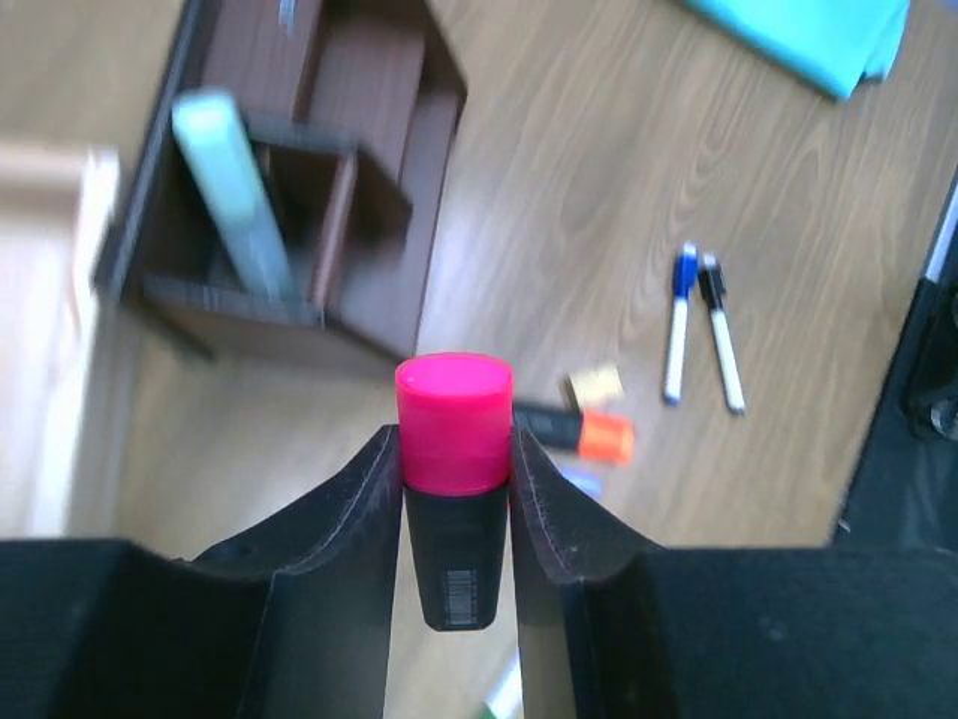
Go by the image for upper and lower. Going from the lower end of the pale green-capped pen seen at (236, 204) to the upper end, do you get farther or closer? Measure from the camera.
closer
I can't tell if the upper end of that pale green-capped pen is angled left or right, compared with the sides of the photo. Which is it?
left
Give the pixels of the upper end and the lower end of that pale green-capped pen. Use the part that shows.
(193, 89) and (275, 306)
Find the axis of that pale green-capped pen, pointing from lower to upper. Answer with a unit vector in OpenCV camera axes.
(0.00, -0.63, -0.77)
